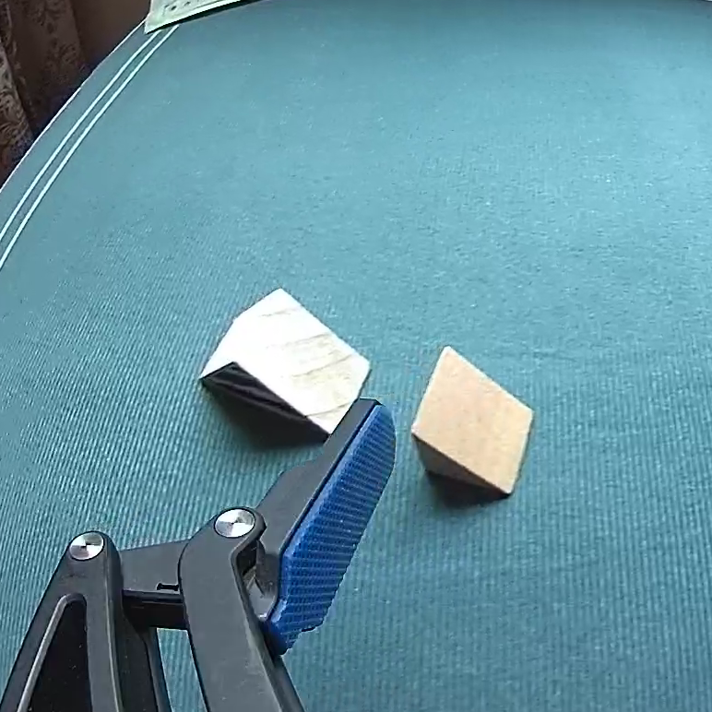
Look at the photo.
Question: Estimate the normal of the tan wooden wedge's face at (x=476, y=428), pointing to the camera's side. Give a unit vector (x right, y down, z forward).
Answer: x=0.49, y=-0.21, z=-0.85

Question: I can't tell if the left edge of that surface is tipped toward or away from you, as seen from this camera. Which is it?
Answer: Toward.

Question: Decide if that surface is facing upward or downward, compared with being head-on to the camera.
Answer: Up.

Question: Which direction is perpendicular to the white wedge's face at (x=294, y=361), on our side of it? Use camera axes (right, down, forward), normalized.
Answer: x=0.51, y=-0.19, z=-0.84

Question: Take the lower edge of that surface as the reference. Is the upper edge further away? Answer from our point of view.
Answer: Yes.

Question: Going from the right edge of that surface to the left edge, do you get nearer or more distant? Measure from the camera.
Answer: Nearer.

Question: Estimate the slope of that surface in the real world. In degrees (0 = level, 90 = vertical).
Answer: 45 degrees.

